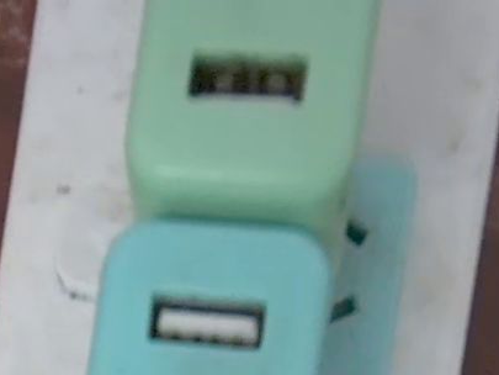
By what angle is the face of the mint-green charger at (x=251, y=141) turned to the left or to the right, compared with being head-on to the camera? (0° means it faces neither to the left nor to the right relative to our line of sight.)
0°
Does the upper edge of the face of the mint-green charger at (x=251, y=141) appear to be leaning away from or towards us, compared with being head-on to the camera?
away
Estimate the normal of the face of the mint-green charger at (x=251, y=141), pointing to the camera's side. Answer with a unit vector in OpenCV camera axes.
(0.00, -0.55, -0.84)
